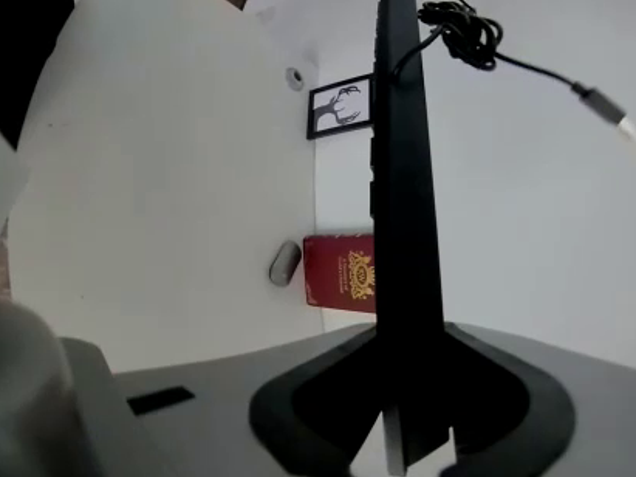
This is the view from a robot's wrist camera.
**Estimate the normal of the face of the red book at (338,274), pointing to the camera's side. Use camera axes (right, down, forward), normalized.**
[-0.66, 0.03, -0.75]

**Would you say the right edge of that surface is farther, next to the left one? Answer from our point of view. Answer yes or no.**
no

